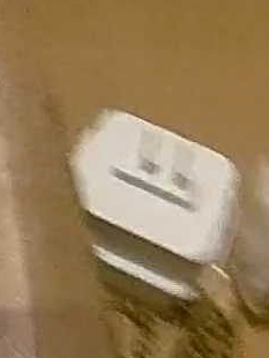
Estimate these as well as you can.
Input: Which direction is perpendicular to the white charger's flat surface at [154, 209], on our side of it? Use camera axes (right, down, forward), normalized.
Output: x=0.29, y=-0.62, z=-0.73
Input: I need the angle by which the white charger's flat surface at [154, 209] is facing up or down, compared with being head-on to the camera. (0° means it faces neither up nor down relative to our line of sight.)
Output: up by 39 deg
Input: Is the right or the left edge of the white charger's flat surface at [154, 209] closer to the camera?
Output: the left edge
